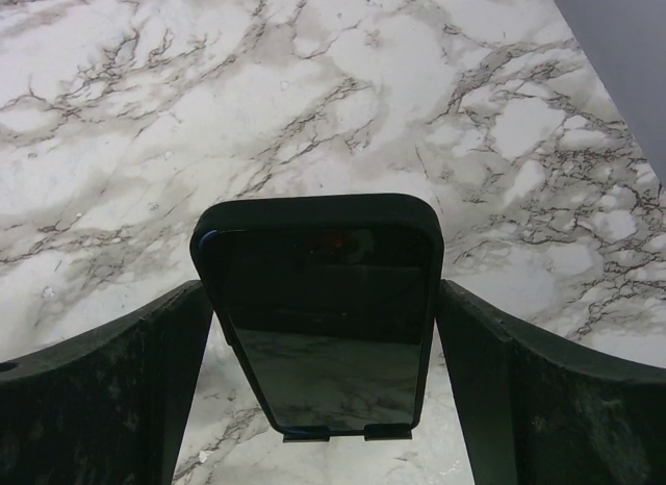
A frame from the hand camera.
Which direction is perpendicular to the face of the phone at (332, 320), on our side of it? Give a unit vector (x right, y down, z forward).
(-0.03, 0.69, -0.72)
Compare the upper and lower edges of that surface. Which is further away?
The lower edge.
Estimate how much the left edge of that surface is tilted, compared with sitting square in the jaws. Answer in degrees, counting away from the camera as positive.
2
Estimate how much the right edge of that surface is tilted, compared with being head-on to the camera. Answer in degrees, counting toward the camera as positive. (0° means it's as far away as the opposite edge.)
3
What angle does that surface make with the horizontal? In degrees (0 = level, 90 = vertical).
52°.
